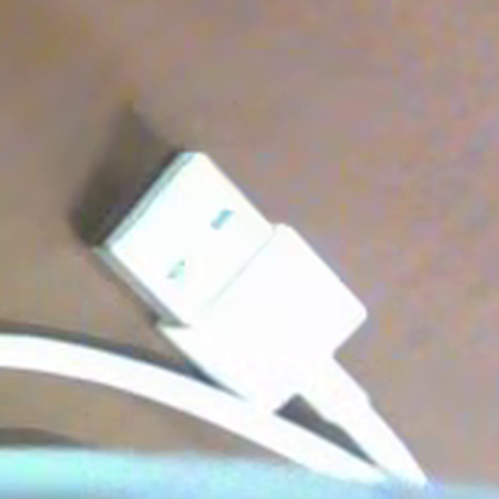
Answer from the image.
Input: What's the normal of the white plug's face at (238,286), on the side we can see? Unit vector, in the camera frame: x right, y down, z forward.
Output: [0.73, -0.09, -0.68]
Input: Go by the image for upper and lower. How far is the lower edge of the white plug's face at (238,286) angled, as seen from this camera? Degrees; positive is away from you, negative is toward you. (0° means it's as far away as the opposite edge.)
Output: -6
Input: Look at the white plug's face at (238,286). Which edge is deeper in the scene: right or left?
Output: Right
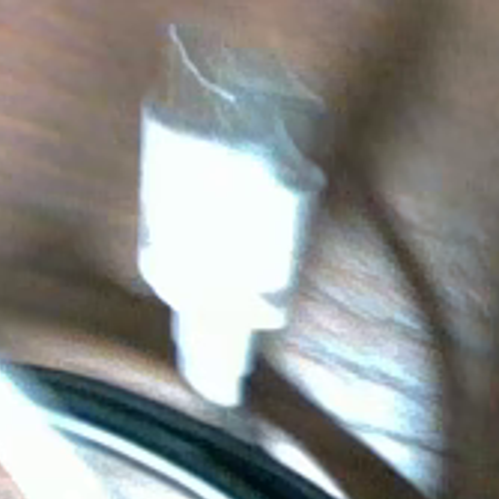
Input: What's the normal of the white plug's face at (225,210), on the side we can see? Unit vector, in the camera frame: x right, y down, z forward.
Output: [-0.37, 0.03, -0.93]
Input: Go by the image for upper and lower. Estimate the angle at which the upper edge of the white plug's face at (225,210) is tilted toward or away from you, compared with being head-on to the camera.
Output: 0 degrees
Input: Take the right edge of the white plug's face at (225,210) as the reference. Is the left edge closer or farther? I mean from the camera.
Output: Farther
